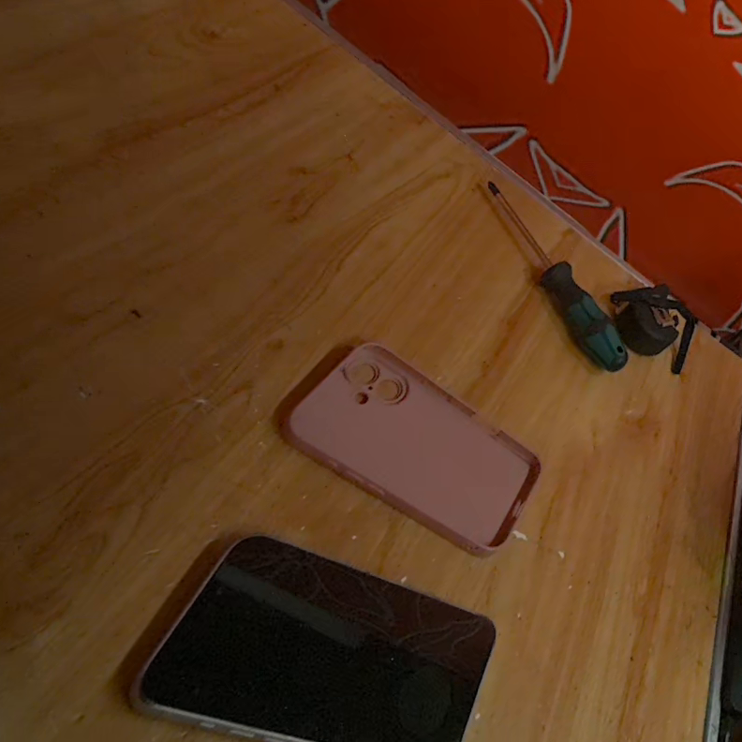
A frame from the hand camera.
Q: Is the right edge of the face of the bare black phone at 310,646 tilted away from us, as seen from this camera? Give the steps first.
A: Normal (right, down, forward): x=0.40, y=-0.45, z=-0.79
Result: yes
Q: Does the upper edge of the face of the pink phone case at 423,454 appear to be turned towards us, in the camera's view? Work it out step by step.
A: Normal (right, down, forward): x=0.42, y=-0.48, z=-0.77
Result: no
